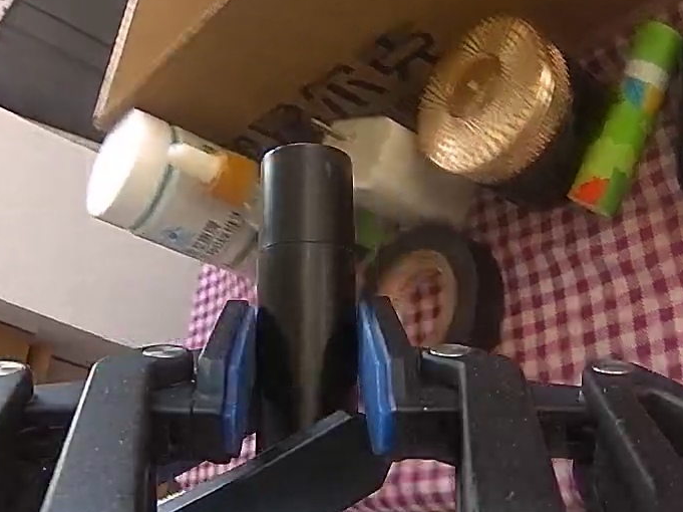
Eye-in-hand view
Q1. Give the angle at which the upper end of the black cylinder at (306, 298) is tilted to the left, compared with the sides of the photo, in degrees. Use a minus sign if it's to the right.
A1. -1

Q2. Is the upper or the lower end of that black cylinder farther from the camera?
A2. The upper end

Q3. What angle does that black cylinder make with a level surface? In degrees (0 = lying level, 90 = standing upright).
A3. 7°

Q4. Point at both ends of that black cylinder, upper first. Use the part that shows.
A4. (308, 144) and (304, 451)

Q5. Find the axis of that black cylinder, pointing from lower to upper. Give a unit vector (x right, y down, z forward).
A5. x=-0.01, y=-0.95, z=0.30

